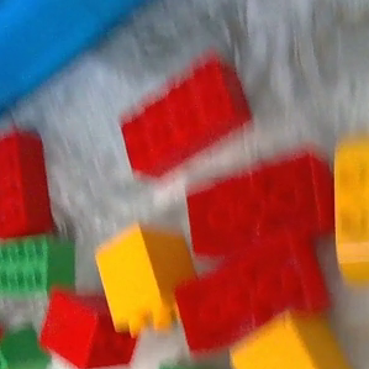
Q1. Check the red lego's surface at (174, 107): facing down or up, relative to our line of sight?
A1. up

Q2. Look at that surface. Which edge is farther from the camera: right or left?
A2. left

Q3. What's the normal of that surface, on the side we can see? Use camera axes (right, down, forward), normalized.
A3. [-0.63, -0.19, -0.76]

